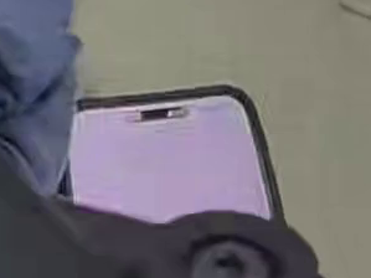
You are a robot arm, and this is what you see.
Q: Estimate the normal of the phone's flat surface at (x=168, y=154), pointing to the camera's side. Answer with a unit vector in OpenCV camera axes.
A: [0.42, -0.43, -0.80]
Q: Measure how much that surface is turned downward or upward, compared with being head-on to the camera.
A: up by 27°
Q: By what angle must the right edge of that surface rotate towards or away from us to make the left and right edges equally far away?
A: turn it towards us by 27°
